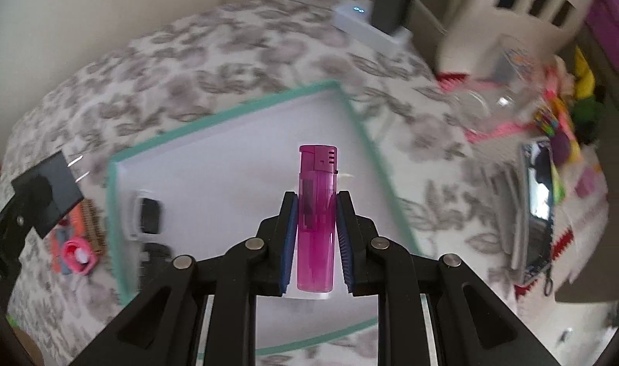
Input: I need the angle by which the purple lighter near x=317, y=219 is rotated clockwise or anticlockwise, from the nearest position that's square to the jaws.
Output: 3° clockwise
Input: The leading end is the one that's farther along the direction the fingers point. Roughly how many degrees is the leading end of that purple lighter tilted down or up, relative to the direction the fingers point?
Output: 65° up
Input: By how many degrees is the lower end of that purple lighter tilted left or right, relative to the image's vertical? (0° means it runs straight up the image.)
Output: 3° left
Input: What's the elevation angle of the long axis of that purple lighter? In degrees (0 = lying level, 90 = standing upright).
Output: 17°
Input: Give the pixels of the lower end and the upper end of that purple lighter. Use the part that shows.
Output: x=313, y=292 and x=321, y=145
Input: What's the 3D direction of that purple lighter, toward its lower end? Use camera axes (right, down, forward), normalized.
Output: (-0.05, 1.00, 0.02)
